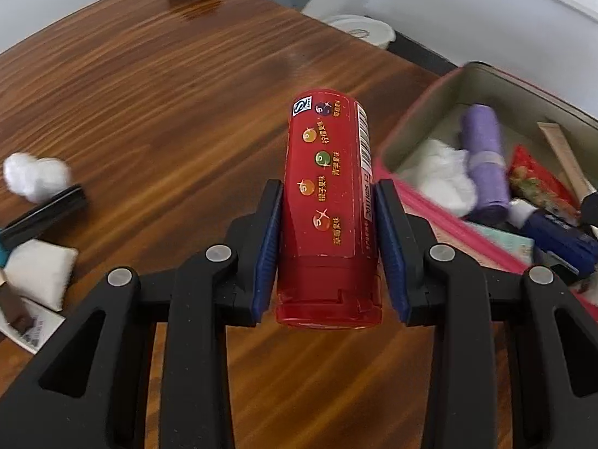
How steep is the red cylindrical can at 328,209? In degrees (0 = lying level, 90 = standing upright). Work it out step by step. Ends: upper 330,89; lower 327,328
Axis, lower to upper (right, down, forward): x=0.05, y=-0.95, z=0.31
Up: x=-0.05, y=-0.48, z=-0.88
Result: 10°.
